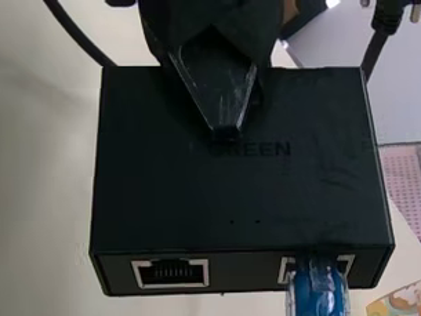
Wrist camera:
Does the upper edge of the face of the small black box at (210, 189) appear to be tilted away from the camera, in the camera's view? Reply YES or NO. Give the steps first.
Normal (right, down, forward): (0.00, -0.55, -0.83)
Result: YES
